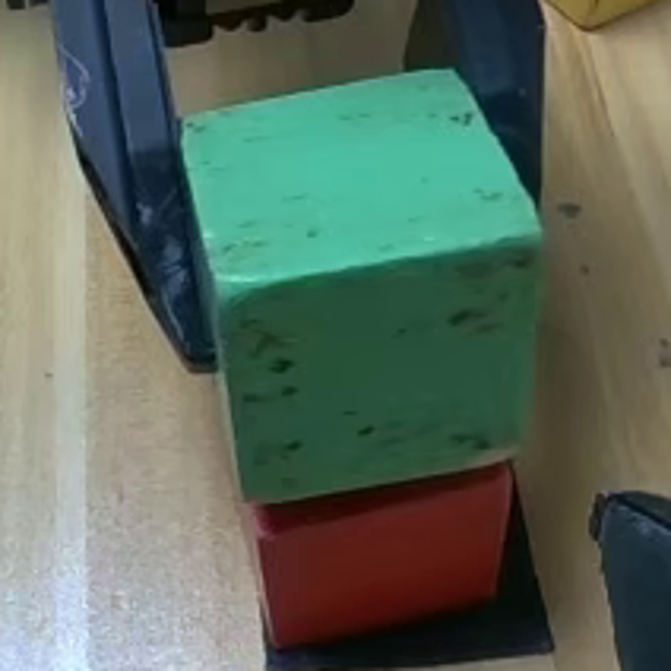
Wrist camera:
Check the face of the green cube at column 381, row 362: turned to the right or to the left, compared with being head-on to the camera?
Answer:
Right
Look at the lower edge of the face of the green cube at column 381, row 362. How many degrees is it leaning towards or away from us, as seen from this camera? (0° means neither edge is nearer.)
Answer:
Away by 45°
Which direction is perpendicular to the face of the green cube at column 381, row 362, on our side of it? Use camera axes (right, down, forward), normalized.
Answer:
(0.18, 0.68, -0.71)
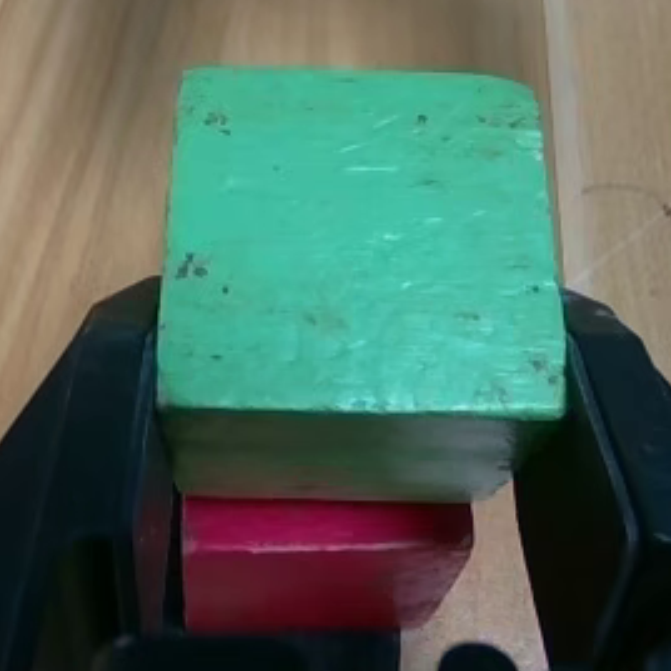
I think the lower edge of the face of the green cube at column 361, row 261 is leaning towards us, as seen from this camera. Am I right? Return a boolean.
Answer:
True
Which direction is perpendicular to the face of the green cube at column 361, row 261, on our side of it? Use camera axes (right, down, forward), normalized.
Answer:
(0.09, -0.39, -0.92)
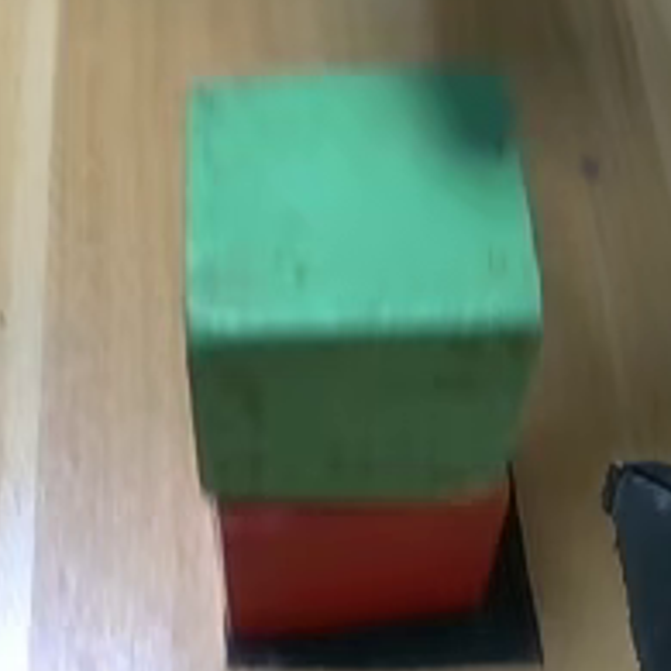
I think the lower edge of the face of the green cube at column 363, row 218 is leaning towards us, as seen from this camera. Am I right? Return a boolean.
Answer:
True
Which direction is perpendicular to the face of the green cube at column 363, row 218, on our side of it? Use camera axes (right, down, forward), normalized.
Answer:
(0.06, -0.60, -0.80)
